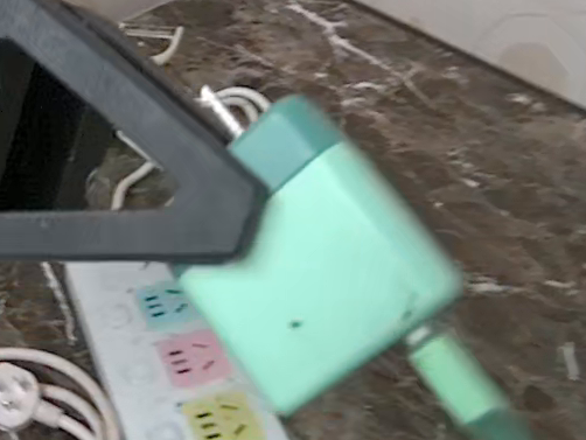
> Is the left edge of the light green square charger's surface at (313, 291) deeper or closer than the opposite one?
deeper
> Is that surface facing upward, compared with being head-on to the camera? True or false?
false
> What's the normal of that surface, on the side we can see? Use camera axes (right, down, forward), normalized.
x=-0.18, y=0.09, z=-0.98
